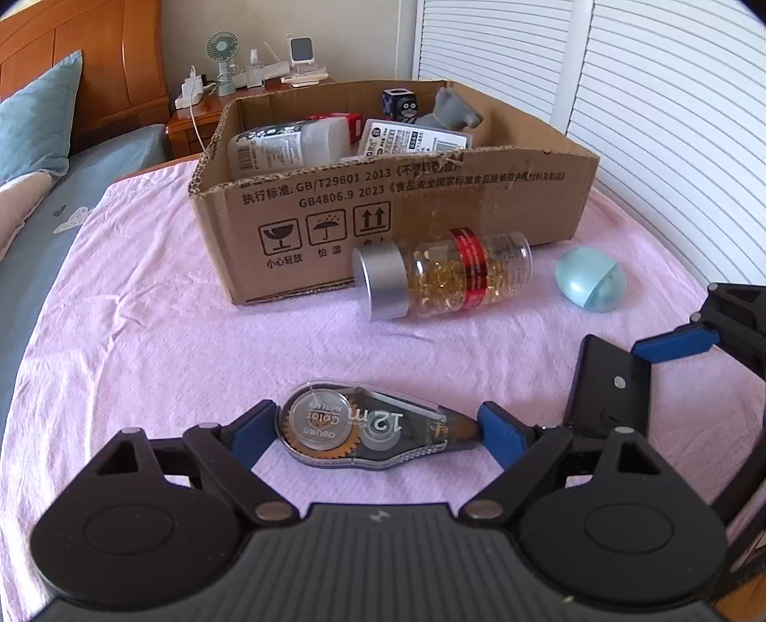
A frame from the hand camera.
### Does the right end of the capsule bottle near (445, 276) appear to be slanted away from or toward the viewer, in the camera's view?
Away

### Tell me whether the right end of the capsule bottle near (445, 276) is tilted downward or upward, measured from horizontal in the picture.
Up

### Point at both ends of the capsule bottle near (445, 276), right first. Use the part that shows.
(532, 258) and (357, 295)

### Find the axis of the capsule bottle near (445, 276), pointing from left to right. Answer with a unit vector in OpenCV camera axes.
x=0.97, y=-0.22, z=0.13

